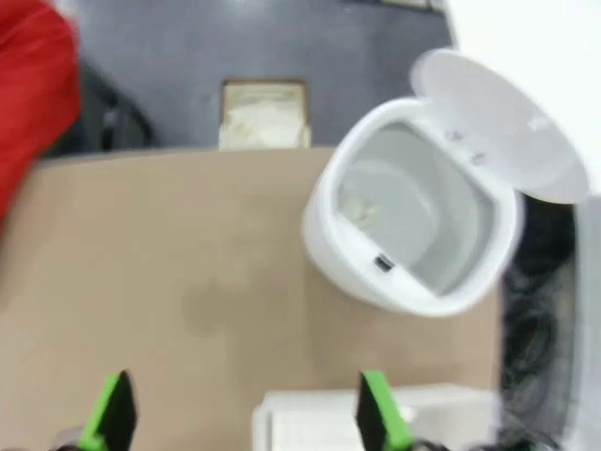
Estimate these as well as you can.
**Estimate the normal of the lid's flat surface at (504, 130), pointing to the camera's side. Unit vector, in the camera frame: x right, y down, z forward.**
[-0.60, 0.80, 0.07]

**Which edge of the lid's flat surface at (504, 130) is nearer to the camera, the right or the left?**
Right.

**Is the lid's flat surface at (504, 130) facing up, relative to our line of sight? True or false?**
False.

